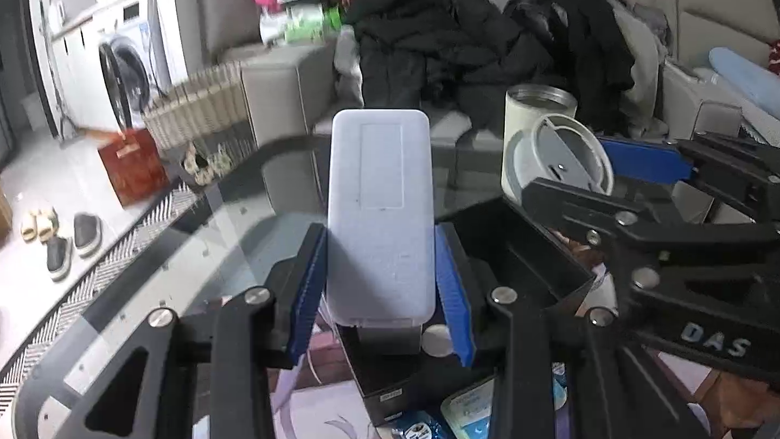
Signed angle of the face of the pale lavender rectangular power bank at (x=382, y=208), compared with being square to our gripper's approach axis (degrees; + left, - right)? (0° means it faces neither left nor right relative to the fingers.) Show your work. Normal (right, down, forward): (0.12, -0.13, -0.98)
Fingers: (-0.03, -0.47, 0.88)
Result: -6
